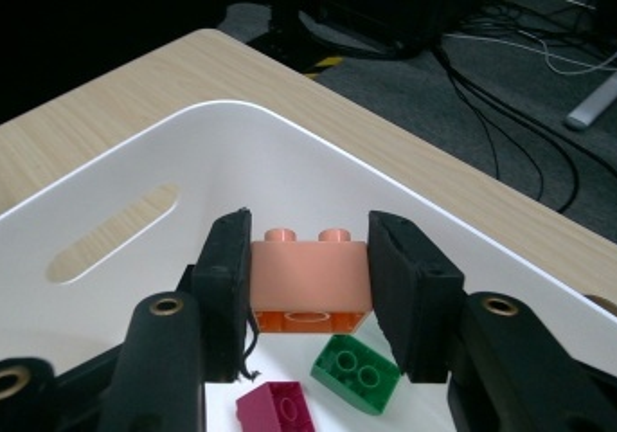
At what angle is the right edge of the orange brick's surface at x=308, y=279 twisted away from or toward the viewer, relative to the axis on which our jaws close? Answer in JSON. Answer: {"direction": "away", "degrees": 1}
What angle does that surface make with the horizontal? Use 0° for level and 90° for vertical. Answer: 20°.
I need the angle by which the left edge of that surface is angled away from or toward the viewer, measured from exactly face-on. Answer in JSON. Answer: {"direction": "toward", "degrees": 6}
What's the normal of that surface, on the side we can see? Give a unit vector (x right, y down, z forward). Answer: [0.10, -0.28, -0.96]
